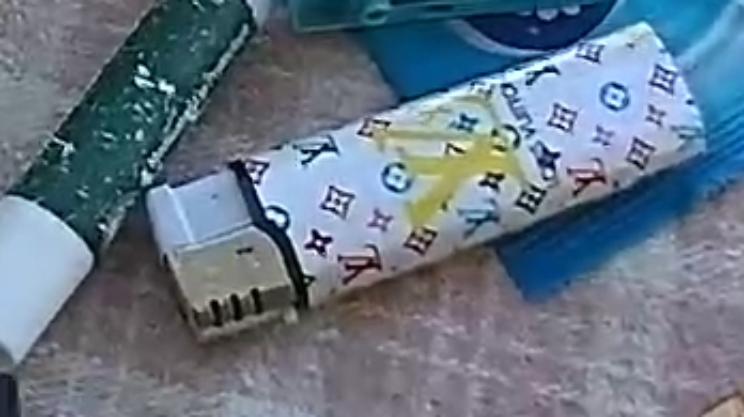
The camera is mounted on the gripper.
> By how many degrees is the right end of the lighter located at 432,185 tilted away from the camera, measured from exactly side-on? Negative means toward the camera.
17
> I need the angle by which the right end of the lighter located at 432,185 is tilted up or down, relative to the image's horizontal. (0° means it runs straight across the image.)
21 degrees up
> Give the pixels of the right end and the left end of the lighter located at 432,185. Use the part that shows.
691,82 and 168,280
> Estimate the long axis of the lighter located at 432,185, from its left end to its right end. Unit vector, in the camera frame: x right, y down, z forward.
x=0.92, y=-0.32, z=0.23
